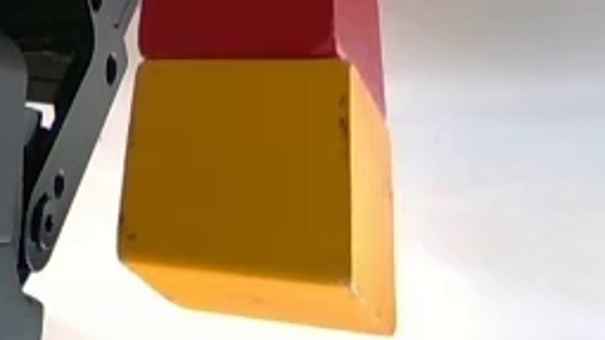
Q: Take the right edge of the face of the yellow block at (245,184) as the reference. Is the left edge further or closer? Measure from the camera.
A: further
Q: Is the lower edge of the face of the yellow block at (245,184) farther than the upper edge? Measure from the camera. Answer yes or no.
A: no
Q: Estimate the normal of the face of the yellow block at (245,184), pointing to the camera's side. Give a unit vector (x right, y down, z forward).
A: [-0.22, -0.32, -0.92]
